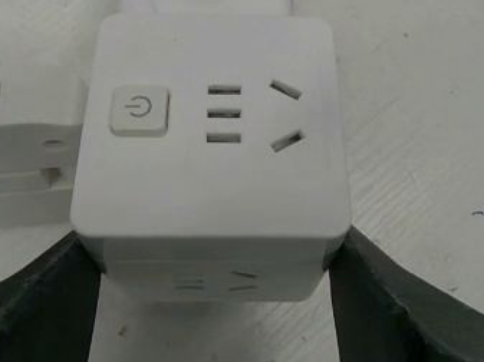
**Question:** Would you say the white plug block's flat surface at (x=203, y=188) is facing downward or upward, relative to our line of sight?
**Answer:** up

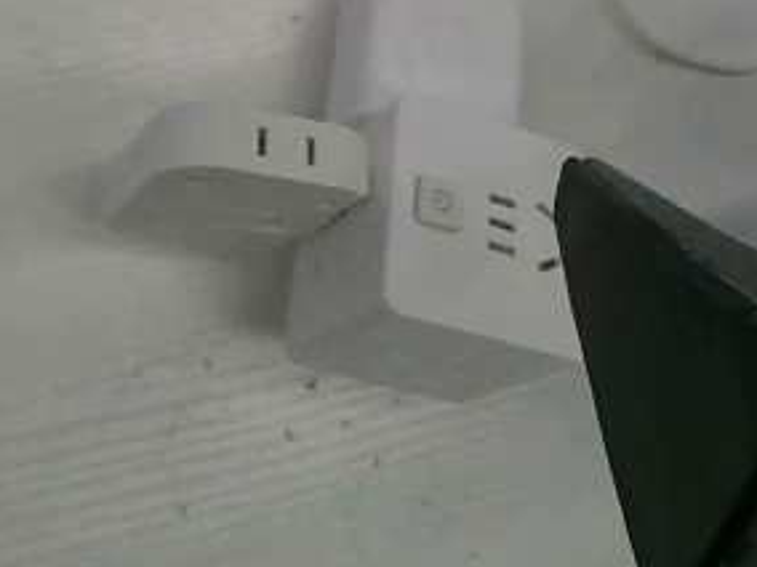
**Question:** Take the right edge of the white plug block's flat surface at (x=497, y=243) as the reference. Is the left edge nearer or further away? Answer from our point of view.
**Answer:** nearer

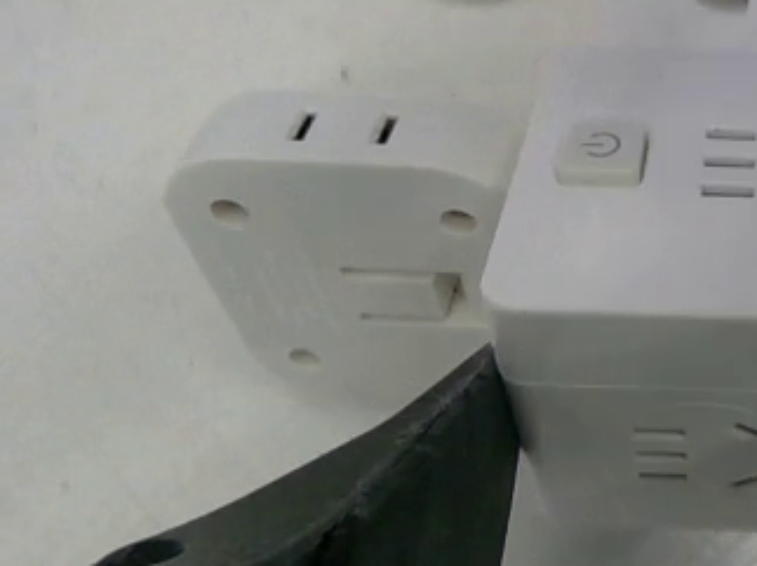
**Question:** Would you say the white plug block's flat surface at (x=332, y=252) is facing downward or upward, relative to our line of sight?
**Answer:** down

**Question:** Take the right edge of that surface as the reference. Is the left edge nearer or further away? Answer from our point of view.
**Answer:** further away

